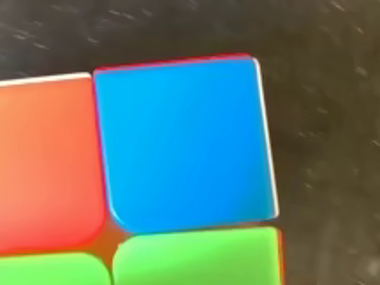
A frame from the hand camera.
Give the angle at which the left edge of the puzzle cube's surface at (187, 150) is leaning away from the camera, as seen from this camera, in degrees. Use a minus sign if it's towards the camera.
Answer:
-7
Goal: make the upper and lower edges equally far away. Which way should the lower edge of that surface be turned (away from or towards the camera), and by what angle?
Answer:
Turn it away from the camera by 7 degrees.
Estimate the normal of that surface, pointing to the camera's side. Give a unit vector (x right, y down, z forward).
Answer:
[0.13, -0.14, -0.98]
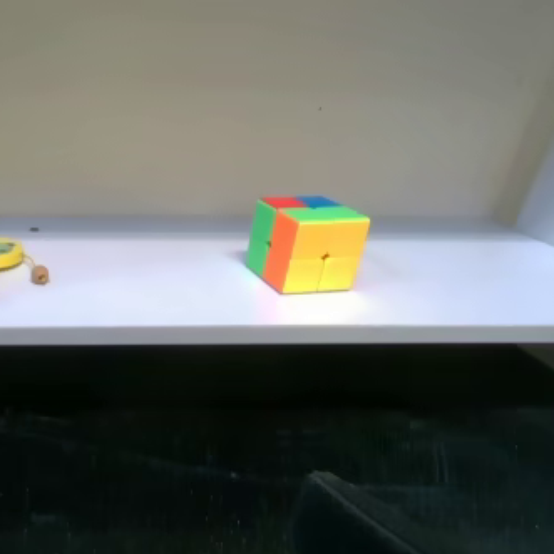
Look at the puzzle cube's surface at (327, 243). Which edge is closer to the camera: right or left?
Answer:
Left.
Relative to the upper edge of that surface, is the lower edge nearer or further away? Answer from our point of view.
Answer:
Further away.
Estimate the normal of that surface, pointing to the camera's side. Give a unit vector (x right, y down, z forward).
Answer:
[0.44, 0.47, -0.76]
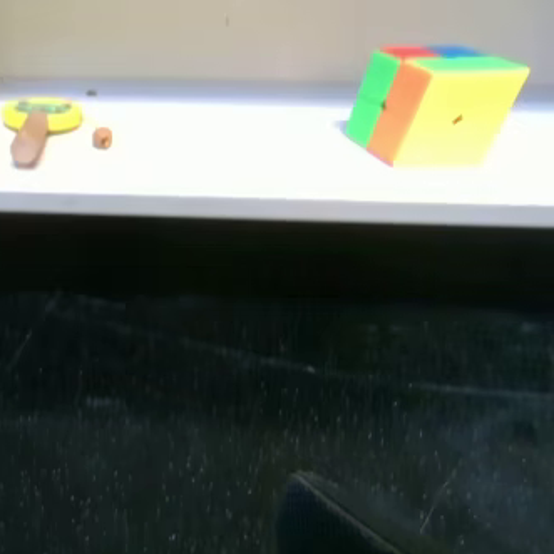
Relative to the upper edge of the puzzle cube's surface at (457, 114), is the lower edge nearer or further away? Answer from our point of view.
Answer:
Further away.
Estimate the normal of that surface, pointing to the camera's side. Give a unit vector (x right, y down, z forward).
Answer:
[0.34, 0.63, -0.70]
